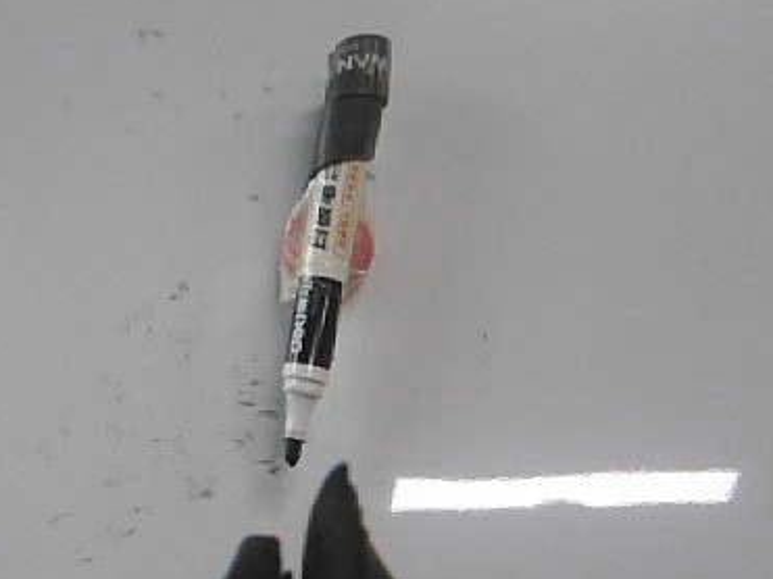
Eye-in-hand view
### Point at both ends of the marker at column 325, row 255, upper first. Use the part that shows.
column 362, row 32 and column 289, row 465

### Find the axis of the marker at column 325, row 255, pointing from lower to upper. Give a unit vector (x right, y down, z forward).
(0.15, -0.96, 0.23)

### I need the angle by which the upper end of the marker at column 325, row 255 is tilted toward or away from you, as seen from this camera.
away by 15 degrees

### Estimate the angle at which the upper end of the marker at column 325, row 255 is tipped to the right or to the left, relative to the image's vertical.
right by 10 degrees

